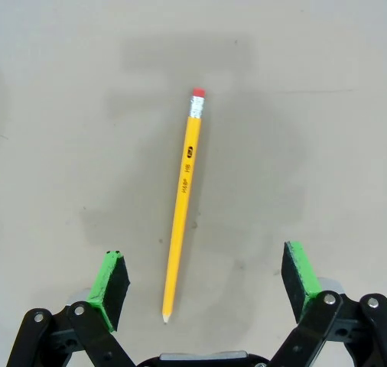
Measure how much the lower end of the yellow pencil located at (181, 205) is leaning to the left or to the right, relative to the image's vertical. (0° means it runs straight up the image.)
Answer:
8° left
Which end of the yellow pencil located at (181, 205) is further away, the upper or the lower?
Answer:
lower
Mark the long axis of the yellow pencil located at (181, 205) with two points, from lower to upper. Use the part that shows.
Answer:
(165, 323) and (199, 88)
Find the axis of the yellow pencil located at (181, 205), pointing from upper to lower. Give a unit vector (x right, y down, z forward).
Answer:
[-0.15, 0.94, 0.32]
